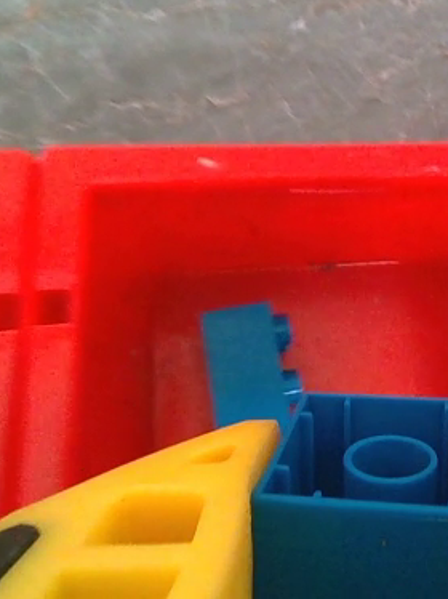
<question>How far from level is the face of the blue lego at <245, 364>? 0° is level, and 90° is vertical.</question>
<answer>2 degrees.</answer>
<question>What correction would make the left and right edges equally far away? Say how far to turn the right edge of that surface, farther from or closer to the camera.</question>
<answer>Turn it farther from the camera by 2 degrees.</answer>
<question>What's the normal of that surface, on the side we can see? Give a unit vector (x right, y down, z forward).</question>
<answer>(-0.06, -0.17, -0.98)</answer>
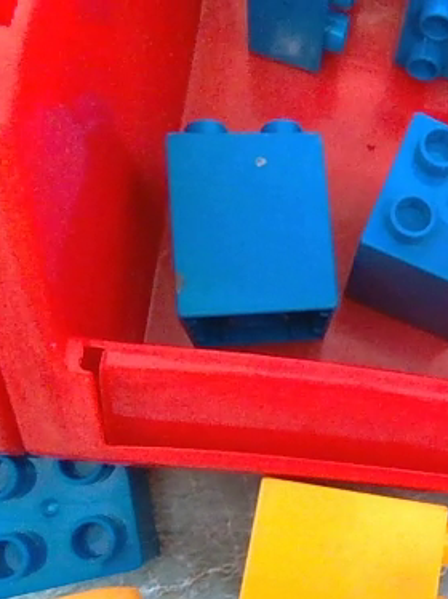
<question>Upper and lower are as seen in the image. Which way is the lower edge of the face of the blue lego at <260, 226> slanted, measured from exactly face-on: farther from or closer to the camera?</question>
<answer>Closer.</answer>
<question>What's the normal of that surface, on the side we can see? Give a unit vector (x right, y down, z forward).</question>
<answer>(-0.08, -0.27, -0.96)</answer>
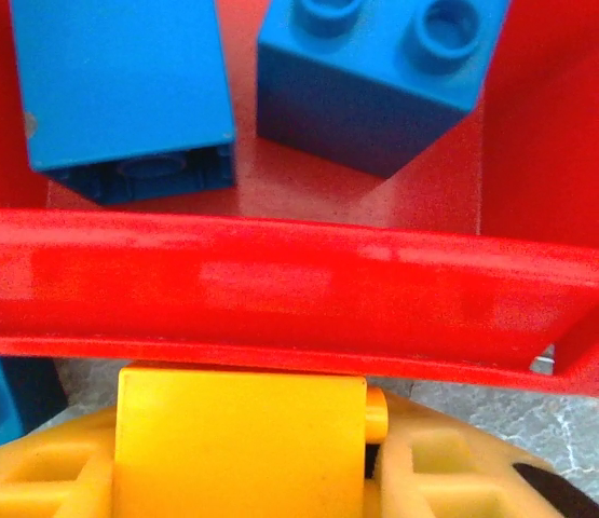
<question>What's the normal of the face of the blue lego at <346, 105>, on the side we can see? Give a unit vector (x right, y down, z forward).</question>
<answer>(-0.33, 0.94, -0.09)</answer>
